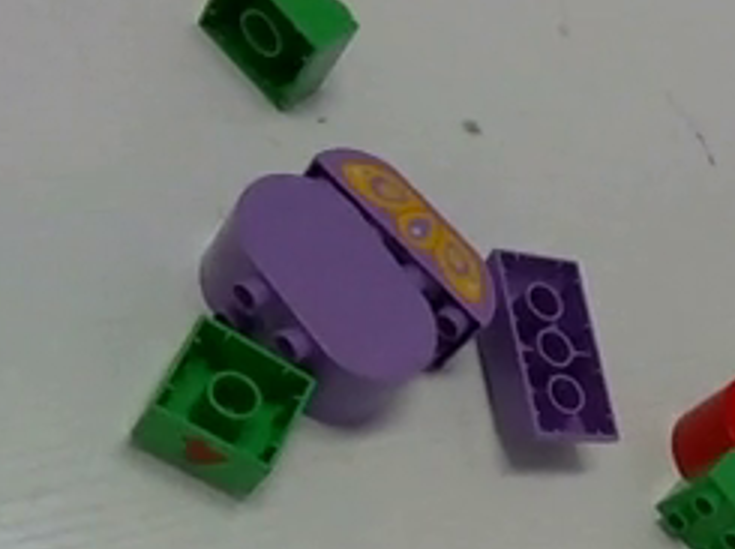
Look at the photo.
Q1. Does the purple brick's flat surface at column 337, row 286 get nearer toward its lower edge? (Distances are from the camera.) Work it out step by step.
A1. Normal (right, down, forward): x=0.40, y=-0.46, z=-0.79
Result: yes

